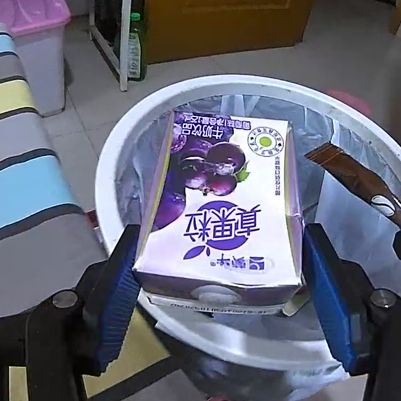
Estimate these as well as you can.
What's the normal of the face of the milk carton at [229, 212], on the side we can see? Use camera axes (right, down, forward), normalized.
[0.05, -0.52, -0.85]
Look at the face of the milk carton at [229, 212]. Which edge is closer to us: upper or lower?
Lower.
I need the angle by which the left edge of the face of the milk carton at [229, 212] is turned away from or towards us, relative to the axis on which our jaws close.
Towards by 5 degrees.
